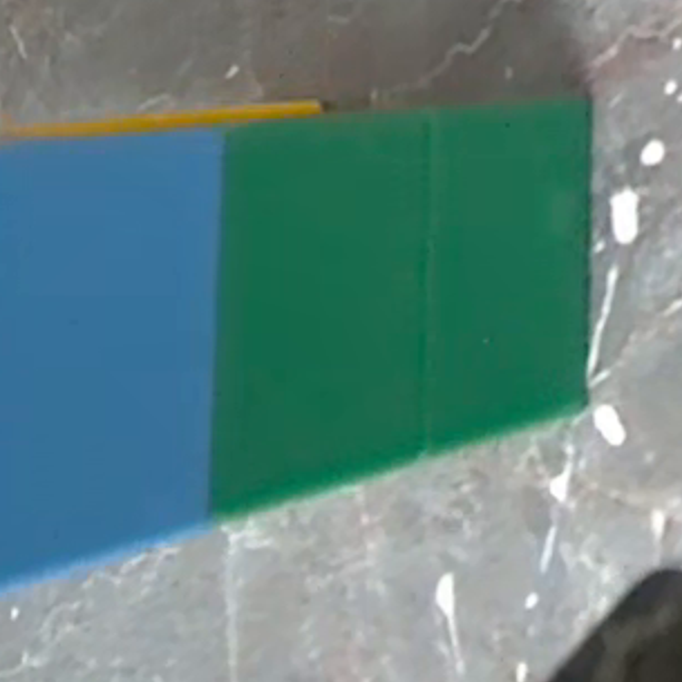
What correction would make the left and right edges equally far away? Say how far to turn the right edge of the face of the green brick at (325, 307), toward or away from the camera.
turn it toward the camera by 34°

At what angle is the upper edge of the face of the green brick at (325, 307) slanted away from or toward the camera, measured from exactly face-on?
toward the camera by 5°

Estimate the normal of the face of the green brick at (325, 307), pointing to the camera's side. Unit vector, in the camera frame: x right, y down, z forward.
[0.57, 0.08, -0.82]

